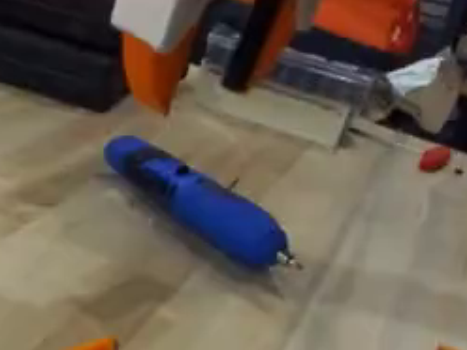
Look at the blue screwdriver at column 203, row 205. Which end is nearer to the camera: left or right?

Right

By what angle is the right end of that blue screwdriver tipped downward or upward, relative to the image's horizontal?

33 deg down

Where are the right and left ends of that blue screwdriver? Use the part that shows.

column 298, row 268 and column 108, row 142

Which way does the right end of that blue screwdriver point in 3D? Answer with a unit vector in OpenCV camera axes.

(0.70, 0.42, -0.57)

